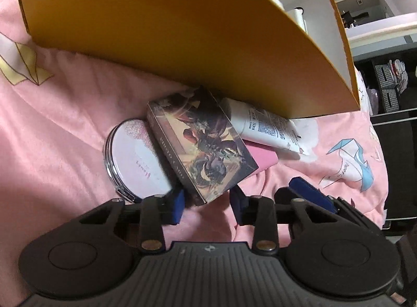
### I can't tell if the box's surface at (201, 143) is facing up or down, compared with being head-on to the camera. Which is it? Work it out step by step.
Normal (right, down, forward): (0.39, -0.37, -0.84)
Result: up

